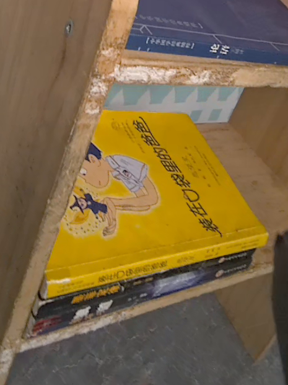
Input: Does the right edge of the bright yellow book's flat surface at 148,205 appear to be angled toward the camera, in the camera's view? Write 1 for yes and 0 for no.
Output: 0
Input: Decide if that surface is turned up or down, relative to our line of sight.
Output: up
